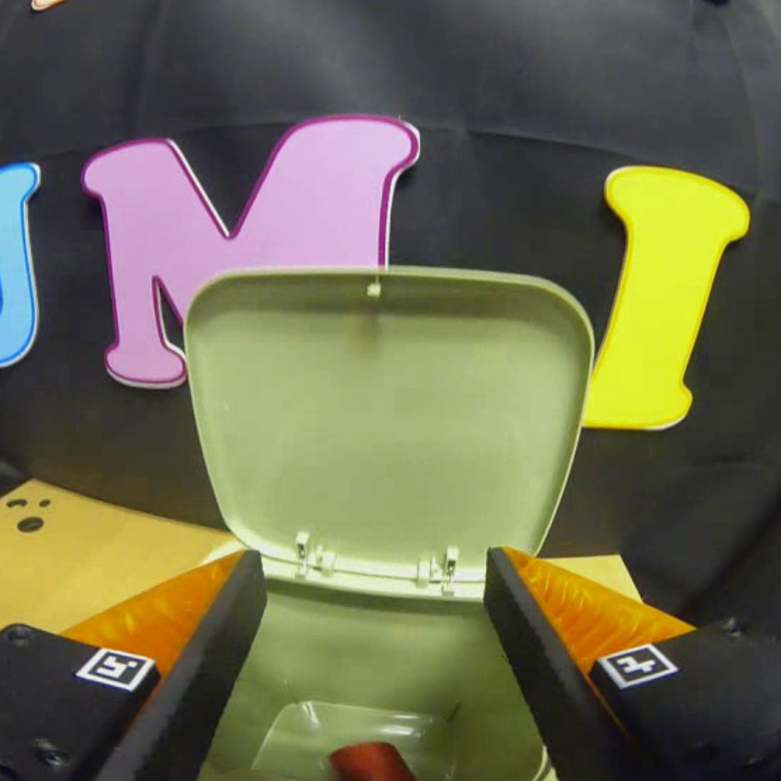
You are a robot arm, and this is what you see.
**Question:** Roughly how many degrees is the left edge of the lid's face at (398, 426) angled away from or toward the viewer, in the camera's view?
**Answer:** 9° away.

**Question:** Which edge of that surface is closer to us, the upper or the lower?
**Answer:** Upper.

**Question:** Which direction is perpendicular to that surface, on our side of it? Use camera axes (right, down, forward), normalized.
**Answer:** x=-0.16, y=0.34, z=-0.93

